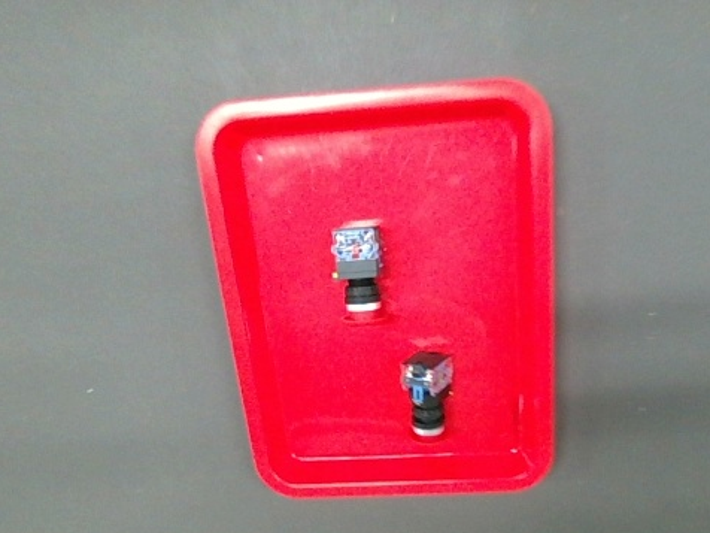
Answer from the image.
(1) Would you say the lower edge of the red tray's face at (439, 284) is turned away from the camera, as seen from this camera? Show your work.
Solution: Normal (right, down, forward): [-0.19, 0.17, -0.97]
Result: yes
